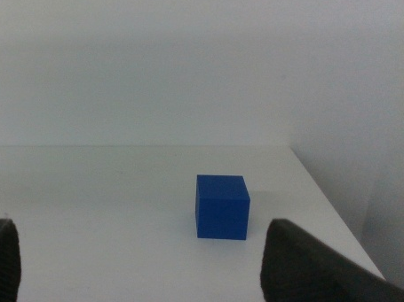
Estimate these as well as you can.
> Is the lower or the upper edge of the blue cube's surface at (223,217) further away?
lower
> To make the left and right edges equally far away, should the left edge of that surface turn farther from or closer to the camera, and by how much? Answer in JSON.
{"turn": "farther", "degrees": 7}
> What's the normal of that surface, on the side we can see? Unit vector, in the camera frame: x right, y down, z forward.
(0.07, 0.42, -0.91)
